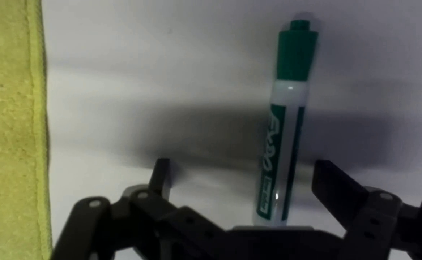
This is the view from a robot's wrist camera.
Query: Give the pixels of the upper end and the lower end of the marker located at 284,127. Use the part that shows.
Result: 301,20 and 268,228
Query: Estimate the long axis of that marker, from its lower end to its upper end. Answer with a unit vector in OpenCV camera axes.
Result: x=0.08, y=-0.97, z=-0.24
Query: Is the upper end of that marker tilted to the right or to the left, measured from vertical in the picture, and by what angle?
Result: to the right by 9 degrees
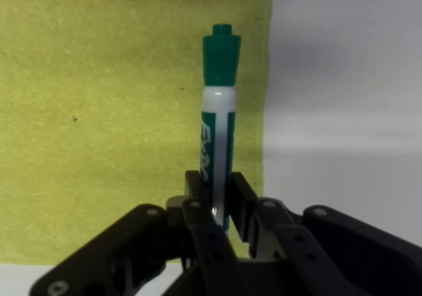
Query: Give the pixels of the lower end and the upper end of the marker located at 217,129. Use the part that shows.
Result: 215,230 and 220,24
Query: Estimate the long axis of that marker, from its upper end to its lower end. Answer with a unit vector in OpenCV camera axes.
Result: x=-0.02, y=0.99, z=0.14
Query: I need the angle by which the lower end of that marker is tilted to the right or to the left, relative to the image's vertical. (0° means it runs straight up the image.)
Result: to the left by 1 degree
